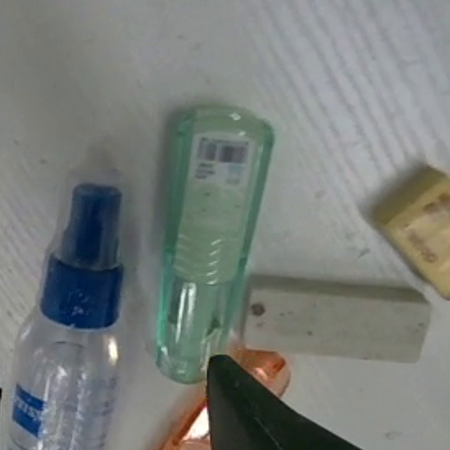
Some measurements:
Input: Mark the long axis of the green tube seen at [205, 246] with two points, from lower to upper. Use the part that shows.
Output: [183, 382] and [227, 107]
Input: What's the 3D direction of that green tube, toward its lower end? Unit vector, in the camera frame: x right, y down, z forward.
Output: x=-0.15, y=0.94, z=0.32
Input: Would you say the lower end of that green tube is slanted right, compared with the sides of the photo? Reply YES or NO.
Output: NO
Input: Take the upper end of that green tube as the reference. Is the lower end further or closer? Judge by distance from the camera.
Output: further
